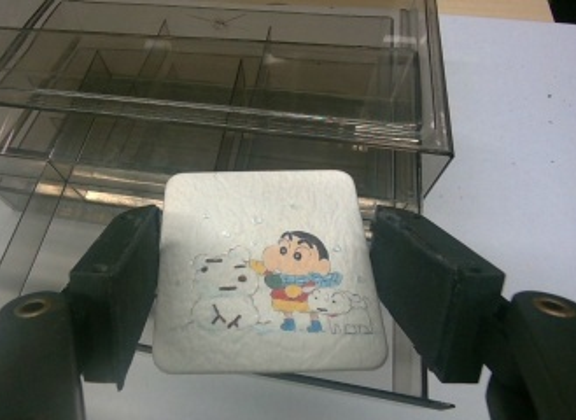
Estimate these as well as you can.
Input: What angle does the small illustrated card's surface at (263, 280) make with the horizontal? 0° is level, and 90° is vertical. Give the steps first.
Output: Normal (right, down, forward): [0.11, -0.44, -0.89]
Up: [0.05, -0.50, -0.86]
Result: 5°
